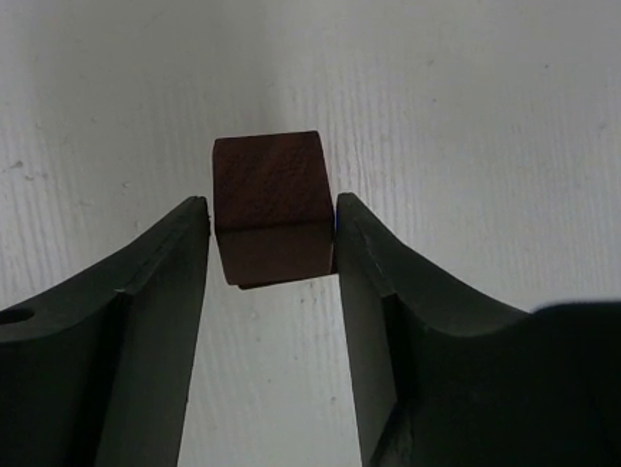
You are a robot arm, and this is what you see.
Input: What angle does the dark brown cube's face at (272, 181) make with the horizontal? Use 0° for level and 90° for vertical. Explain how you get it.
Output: Normal (right, down, forward): [0.06, -0.34, -0.94]
Up: [0.09, 0.24, -0.97]
Result: 34 deg
